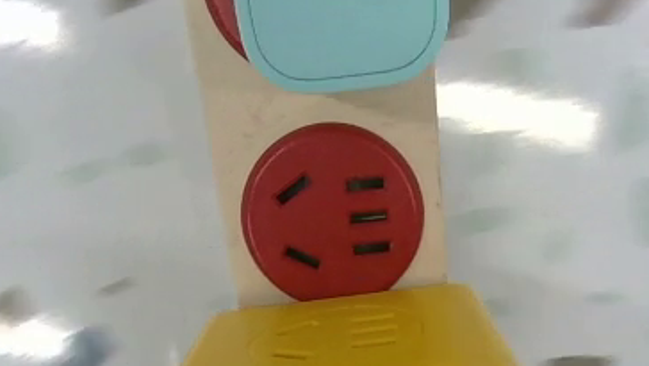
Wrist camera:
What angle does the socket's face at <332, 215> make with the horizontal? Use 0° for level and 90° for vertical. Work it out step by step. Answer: Normal (right, down, forward): x=-0.05, y=0.11, z=-0.99
Up: x=0.03, y=0.10, z=-0.99
Result: 5 degrees
